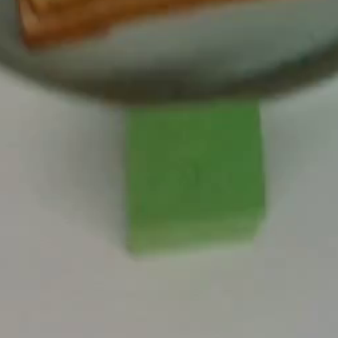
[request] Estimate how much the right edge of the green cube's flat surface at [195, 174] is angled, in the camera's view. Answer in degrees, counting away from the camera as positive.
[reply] 6
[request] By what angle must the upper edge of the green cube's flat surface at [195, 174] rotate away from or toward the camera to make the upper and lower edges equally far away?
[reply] Turn it toward the camera by 15°.
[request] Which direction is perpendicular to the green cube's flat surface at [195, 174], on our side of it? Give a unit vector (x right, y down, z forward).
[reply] [0.08, -0.25, -0.96]
